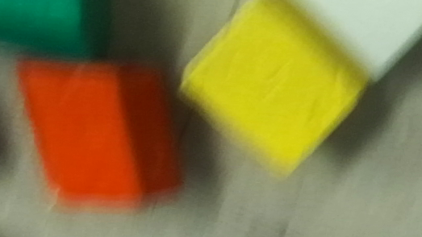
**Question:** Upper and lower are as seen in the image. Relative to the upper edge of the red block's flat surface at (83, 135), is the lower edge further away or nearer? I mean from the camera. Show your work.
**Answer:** Normal (right, down, forward): [-0.17, 0.17, -0.97]
Result: further away

